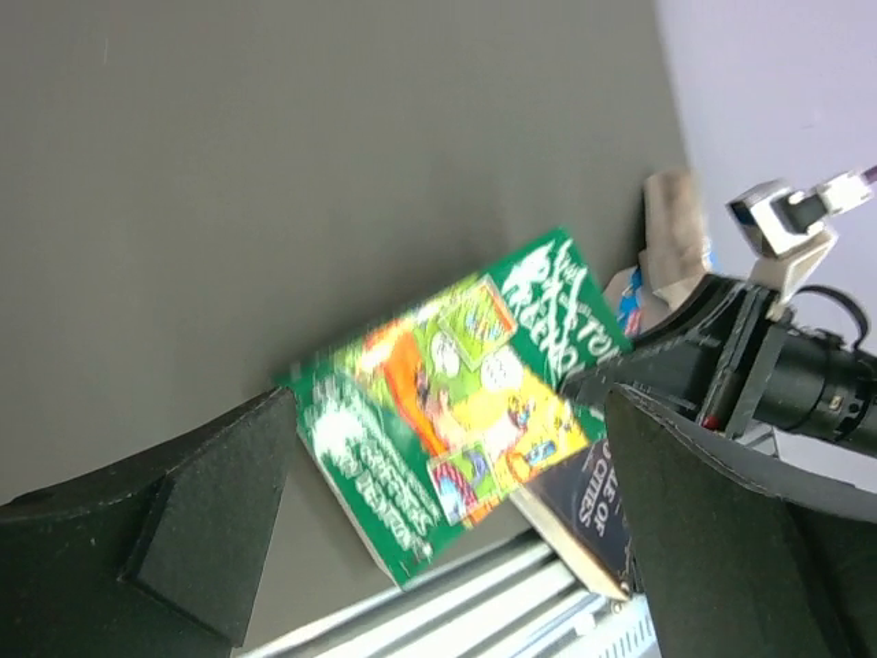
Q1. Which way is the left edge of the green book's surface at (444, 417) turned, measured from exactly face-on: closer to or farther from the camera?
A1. closer

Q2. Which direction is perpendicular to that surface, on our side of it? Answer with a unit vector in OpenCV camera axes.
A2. x=0.29, y=-0.01, z=-0.96

